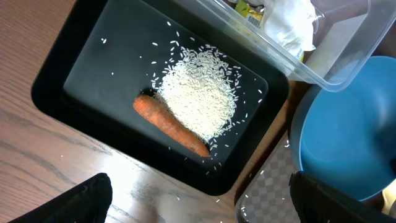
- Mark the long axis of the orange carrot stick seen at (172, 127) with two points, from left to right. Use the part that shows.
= (135, 98) and (209, 156)
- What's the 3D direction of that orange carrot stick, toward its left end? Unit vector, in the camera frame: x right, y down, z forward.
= x=-0.71, y=-0.62, z=-0.32
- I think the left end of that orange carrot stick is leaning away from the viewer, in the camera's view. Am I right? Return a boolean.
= false
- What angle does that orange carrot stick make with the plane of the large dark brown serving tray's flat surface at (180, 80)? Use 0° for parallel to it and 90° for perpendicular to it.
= 9 deg
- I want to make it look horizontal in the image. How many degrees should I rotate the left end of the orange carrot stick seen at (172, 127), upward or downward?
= turn it downward by 38 deg
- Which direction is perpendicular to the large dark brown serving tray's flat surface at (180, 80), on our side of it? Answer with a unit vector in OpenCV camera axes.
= x=0.10, y=0.14, z=-0.99
